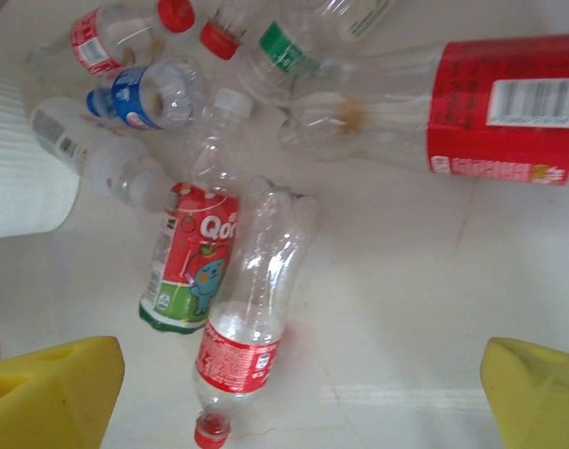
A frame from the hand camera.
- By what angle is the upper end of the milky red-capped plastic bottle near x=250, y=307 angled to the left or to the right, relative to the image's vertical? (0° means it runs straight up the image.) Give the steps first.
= Ends: upper x=289, y=186; lower x=204, y=448
Result: 18 degrees to the right
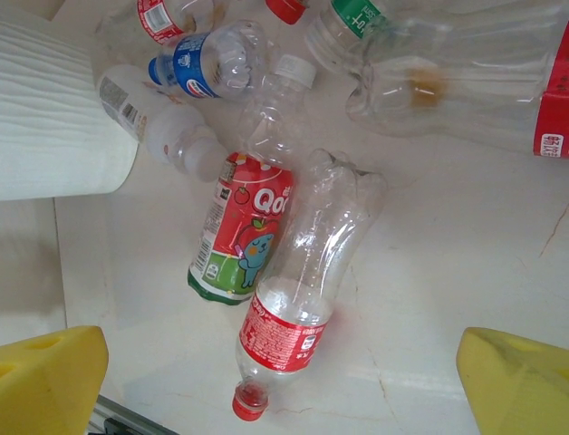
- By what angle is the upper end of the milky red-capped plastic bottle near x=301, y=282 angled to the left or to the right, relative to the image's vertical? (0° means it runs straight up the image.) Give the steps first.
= Ends: upper x=354, y=158; lower x=243, y=419
Result: 23 degrees to the right
